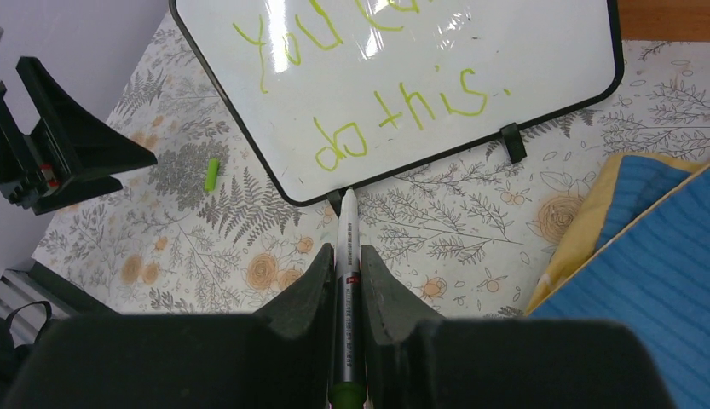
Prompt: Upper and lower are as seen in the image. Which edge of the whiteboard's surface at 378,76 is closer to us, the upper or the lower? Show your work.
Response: Normal (right, down, forward): x=-0.13, y=0.50, z=-0.86
Result: Upper

